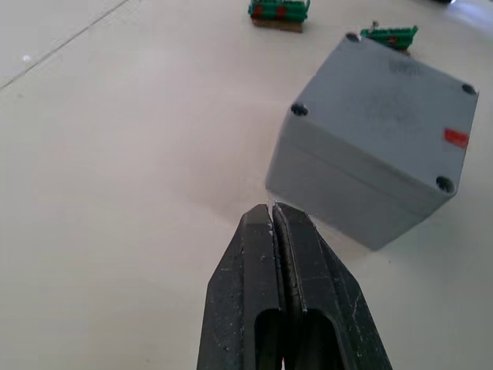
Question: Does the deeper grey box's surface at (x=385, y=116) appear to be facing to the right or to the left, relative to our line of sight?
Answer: To the right.

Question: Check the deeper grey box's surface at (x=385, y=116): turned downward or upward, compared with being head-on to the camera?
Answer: Upward.

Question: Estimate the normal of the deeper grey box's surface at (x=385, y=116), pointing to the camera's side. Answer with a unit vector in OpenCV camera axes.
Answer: x=0.15, y=-0.54, z=-0.83

